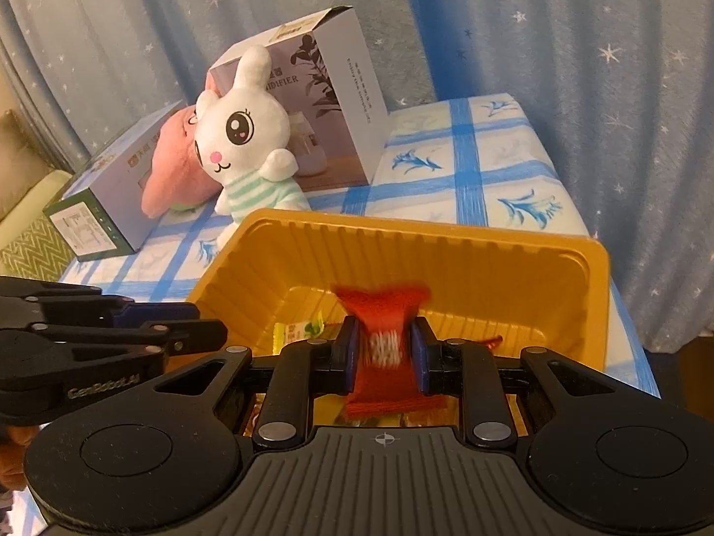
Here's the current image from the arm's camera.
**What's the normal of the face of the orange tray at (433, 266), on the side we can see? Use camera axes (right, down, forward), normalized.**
x=-0.48, y=0.59, z=-0.65

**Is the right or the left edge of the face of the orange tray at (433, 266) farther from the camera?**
the left edge

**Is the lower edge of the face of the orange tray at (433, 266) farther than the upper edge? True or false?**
true

